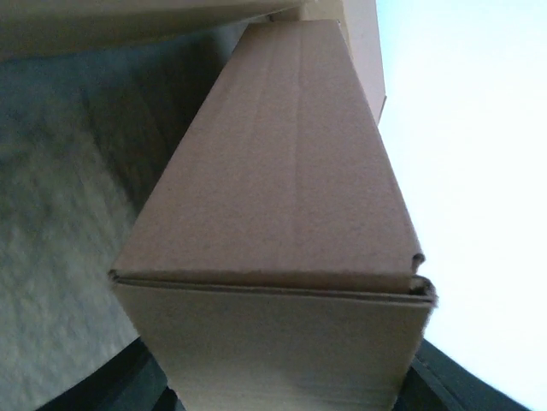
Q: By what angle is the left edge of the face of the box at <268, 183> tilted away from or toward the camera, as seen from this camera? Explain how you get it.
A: Normal (right, down, forward): [-0.05, -0.74, -0.67]
Result: 6° away
